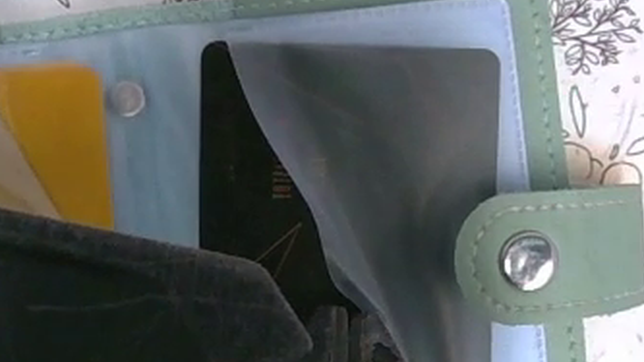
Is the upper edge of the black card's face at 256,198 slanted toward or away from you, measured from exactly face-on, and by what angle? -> Toward me by 2°.
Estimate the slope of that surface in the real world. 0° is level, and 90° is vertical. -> 6°.
